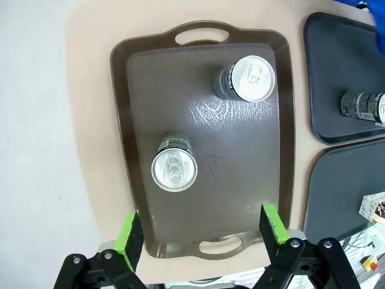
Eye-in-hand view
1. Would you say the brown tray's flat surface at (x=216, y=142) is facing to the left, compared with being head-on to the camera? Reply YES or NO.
NO
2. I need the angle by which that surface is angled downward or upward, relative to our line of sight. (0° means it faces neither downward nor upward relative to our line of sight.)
13° downward
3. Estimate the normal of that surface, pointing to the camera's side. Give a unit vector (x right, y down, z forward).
x=0.09, y=0.23, z=-0.97
